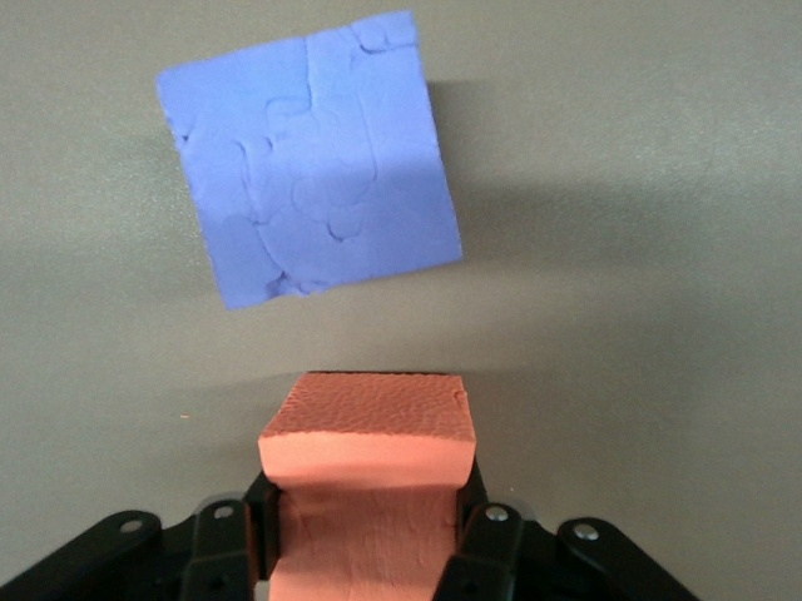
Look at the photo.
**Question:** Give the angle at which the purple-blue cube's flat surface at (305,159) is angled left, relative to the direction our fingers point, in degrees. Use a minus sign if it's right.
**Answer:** -6

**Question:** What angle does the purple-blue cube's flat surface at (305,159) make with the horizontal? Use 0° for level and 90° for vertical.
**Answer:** 6°

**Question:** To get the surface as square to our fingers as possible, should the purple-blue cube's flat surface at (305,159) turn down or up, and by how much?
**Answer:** Turn it 9° up

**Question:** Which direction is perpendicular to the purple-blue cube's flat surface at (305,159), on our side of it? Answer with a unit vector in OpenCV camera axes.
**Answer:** x=0.10, y=0.22, z=-0.97

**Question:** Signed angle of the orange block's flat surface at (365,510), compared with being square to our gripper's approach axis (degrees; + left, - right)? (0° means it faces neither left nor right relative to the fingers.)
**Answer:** 0

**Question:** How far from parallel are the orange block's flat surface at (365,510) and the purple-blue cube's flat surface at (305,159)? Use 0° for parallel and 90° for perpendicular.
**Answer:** 9°

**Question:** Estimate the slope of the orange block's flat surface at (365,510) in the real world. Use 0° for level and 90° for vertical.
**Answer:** 5°

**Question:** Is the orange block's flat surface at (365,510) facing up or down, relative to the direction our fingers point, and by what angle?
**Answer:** 1° down

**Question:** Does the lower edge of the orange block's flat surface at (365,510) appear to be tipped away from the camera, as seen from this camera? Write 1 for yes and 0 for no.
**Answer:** 1

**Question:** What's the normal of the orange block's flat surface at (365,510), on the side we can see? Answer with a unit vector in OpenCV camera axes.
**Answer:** x=0.00, y=0.10, z=-0.99

